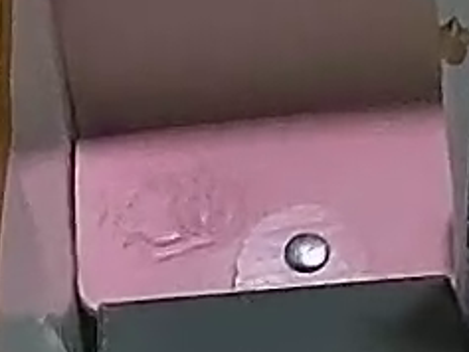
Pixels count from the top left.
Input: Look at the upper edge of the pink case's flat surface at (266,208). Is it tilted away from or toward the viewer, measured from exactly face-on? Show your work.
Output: Normal (right, down, forward): x=-0.06, y=-0.81, z=-0.59
Result: away from the viewer
